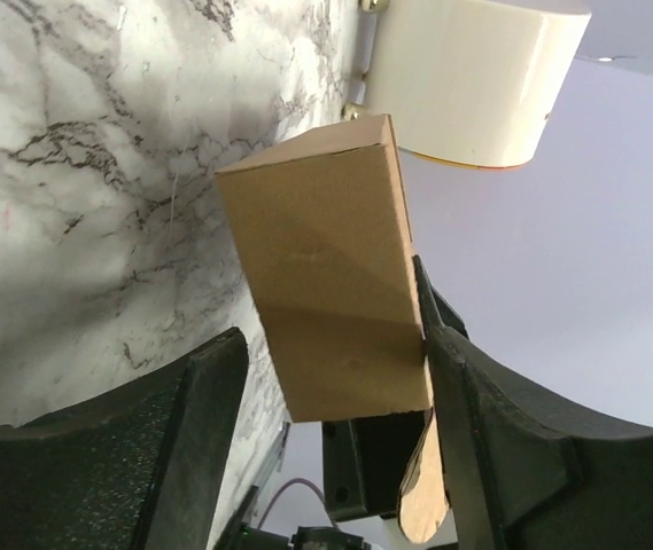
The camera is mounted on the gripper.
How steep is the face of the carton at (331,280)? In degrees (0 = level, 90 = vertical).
86 deg

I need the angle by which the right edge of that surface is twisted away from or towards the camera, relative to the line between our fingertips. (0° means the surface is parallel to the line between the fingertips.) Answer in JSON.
{"direction": "towards", "degrees": 3}

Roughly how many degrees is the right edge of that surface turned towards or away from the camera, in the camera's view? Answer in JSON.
{"direction": "towards", "degrees": 7}

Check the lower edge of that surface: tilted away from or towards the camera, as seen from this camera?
away

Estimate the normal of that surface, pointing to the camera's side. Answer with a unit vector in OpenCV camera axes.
[-0.12, 0.38, -0.92]

